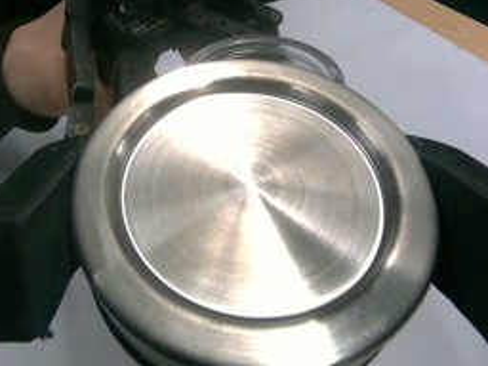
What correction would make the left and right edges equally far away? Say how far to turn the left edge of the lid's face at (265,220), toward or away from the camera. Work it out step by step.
Normal (right, down, forward): x=0.08, y=-0.45, z=-0.89
Result: turn it 8 deg away from the camera
